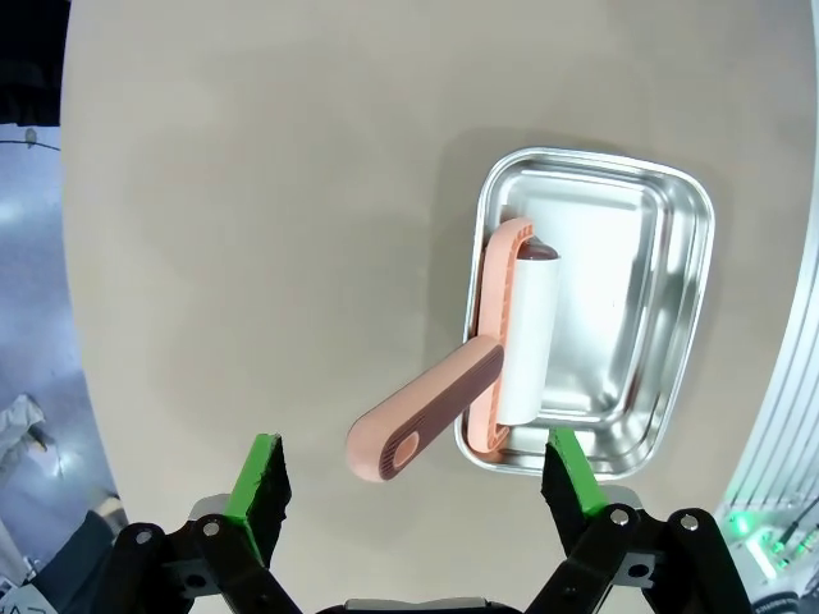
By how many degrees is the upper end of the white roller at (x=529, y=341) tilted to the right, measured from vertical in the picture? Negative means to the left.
6
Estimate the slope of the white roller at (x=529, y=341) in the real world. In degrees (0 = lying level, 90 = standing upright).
2 degrees.
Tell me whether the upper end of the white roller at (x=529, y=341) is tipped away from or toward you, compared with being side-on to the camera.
Toward.
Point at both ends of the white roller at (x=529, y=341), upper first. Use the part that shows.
(x=536, y=255) and (x=518, y=426)
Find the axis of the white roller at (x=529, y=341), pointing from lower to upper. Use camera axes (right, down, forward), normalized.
x=0.02, y=-0.96, z=-0.27
